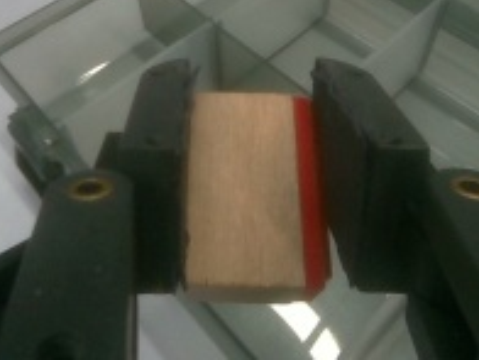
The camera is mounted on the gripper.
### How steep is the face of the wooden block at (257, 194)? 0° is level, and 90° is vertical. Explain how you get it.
Normal (right, down, forward): [0.08, -0.38, -0.92]
Up: [-0.02, -0.47, -0.88]
Result: 8°.

